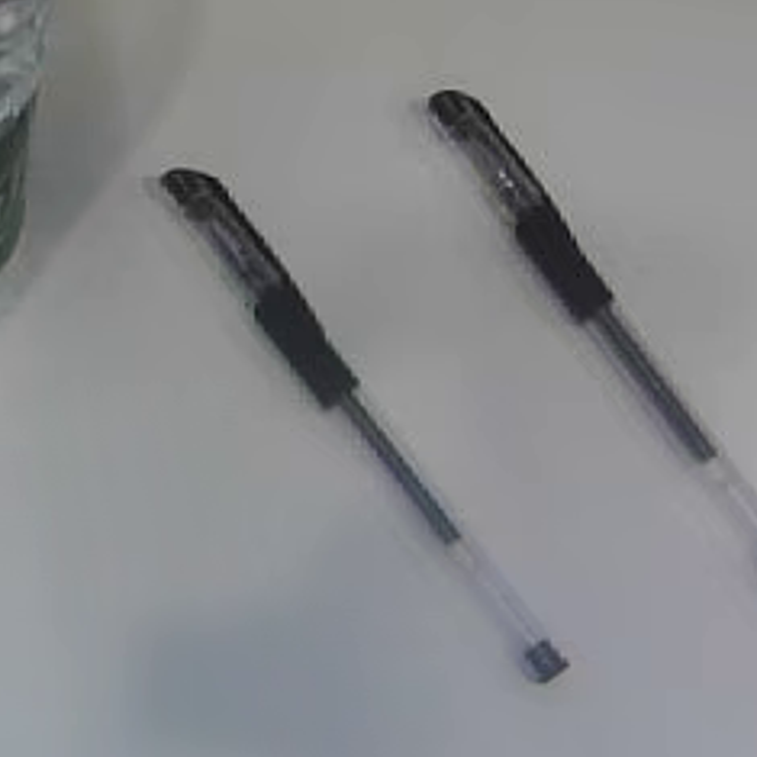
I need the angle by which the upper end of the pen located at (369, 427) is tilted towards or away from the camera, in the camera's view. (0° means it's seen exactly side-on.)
away by 8°
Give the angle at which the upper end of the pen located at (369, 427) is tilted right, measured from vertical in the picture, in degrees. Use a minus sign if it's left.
-37
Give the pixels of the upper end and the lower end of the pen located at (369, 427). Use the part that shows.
(174, 167) and (557, 676)
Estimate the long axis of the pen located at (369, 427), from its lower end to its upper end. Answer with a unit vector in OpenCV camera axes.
[-0.60, -0.78, 0.16]
